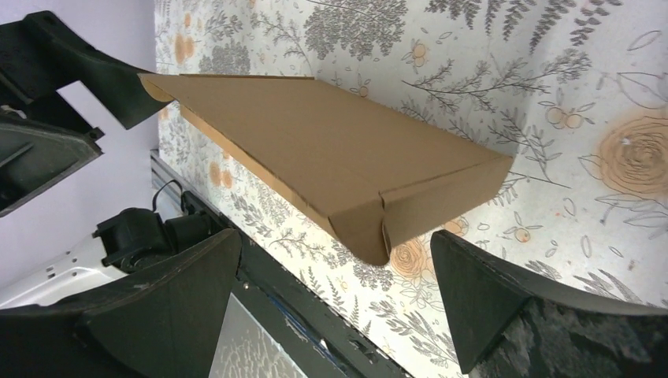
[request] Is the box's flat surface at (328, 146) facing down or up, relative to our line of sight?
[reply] up
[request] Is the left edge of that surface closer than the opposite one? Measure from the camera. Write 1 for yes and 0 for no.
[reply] 1
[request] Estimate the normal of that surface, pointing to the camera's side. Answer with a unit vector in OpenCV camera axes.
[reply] x=0.18, y=-0.87, z=-0.45
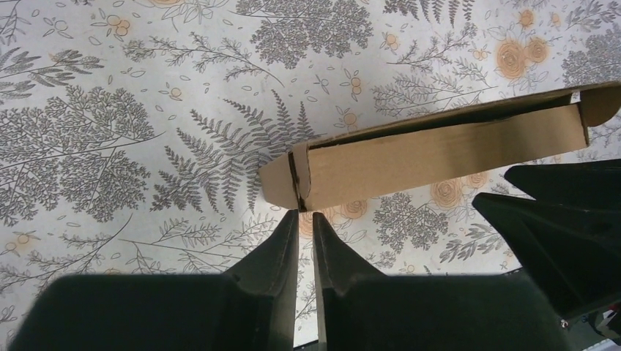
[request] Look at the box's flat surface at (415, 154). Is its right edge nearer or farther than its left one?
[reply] farther
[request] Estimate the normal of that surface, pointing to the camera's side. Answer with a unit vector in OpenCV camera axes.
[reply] x=0.29, y=0.03, z=-0.96
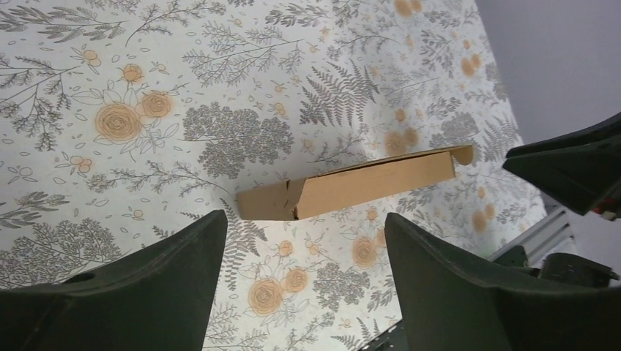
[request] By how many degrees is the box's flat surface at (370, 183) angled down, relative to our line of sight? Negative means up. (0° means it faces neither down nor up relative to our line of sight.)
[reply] 4
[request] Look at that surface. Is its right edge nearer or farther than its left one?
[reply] farther
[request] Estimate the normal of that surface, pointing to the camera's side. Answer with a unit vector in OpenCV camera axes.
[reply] x=0.50, y=0.03, z=-0.86
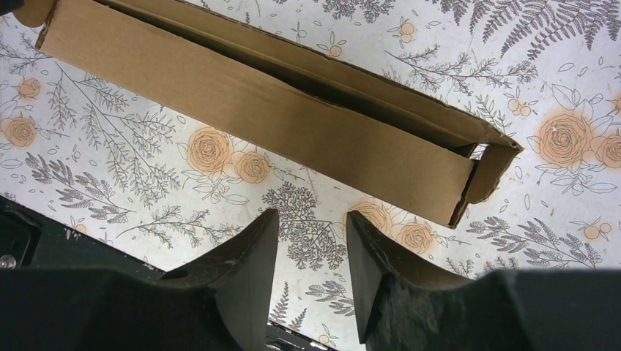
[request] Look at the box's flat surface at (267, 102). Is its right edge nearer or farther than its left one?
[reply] nearer
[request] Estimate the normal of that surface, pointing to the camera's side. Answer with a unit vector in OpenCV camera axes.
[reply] x=-0.12, y=0.09, z=-0.99
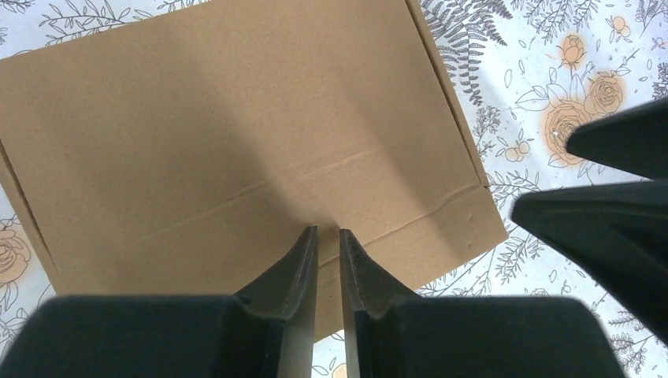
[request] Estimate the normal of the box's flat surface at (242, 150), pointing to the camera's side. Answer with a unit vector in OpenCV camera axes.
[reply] x=0.17, y=-0.08, z=-0.98
